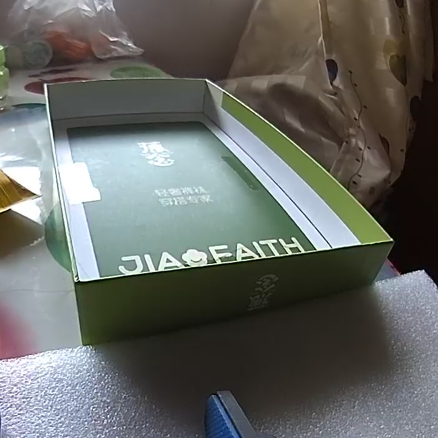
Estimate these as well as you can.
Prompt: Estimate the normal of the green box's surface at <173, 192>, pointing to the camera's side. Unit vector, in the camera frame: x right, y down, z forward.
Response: [0.17, -0.81, -0.56]

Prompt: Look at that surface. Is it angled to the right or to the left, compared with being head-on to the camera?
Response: To the right.

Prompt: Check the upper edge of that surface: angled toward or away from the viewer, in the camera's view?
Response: Away from the viewer.

